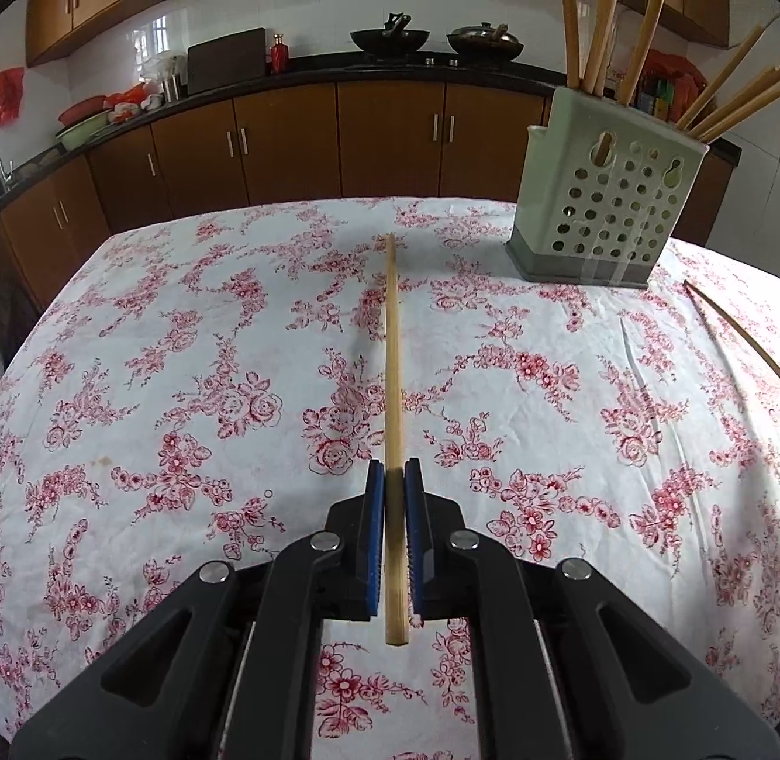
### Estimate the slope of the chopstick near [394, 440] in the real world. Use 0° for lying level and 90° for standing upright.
2 degrees

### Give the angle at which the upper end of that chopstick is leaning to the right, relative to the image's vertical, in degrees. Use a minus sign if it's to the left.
-1

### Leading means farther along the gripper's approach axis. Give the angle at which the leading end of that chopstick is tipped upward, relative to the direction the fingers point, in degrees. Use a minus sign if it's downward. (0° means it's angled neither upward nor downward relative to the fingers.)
33

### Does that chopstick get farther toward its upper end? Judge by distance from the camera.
Yes

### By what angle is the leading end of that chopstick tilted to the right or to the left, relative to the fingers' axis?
Left by 1 degree

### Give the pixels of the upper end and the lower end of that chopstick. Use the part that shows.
[390, 233] and [398, 645]

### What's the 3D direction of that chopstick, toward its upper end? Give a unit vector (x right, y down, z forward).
x=-0.01, y=-0.75, z=0.66

